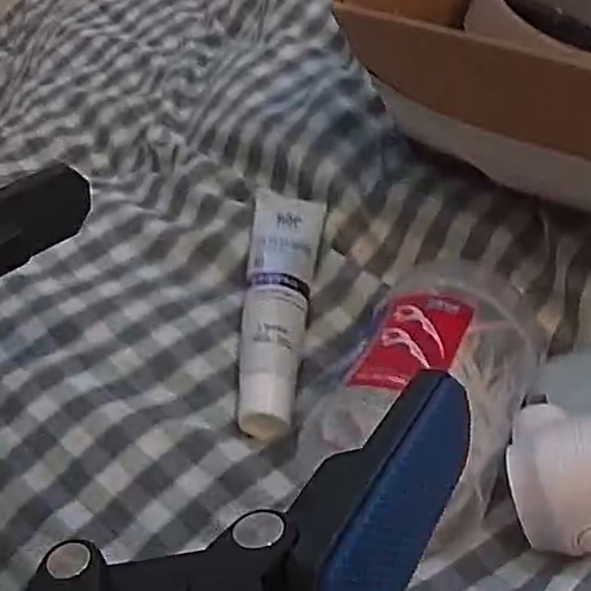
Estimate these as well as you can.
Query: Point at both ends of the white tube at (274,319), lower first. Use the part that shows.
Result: (260,441) and (295,197)
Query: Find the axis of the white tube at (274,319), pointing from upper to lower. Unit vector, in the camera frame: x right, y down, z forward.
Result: x=-0.12, y=0.73, z=-0.68
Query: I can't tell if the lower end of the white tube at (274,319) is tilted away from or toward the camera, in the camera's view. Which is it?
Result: toward the camera
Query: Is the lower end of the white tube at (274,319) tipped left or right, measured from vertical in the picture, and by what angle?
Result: 8 degrees left
